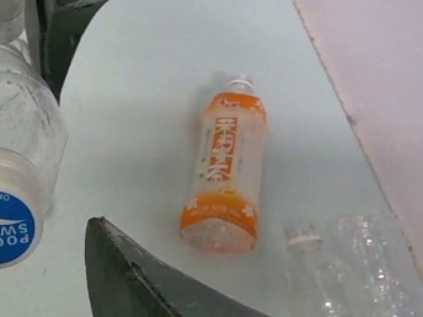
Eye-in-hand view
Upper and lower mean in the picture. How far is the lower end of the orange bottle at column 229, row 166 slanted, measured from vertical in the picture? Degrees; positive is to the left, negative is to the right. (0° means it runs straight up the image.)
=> 9
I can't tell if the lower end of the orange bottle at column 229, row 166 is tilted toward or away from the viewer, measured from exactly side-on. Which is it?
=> Toward.
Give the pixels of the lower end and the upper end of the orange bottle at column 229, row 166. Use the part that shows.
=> column 215, row 253 and column 242, row 78
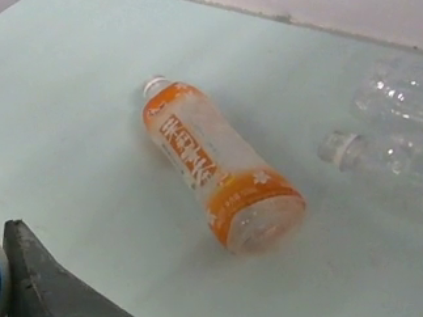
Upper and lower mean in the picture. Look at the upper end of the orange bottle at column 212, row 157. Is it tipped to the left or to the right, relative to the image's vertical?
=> Left.
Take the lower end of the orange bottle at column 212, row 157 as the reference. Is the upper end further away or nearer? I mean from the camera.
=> Further away.
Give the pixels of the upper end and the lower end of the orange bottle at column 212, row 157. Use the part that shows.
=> column 152, row 79 and column 275, row 242
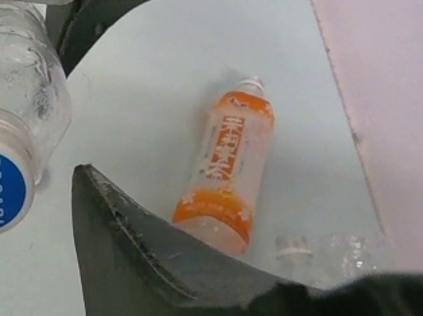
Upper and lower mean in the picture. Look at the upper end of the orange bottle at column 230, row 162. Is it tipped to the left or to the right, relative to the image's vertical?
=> Right.
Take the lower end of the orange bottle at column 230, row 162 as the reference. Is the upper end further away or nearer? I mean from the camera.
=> Further away.
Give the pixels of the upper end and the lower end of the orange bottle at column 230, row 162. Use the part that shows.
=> column 254, row 78 and column 206, row 246
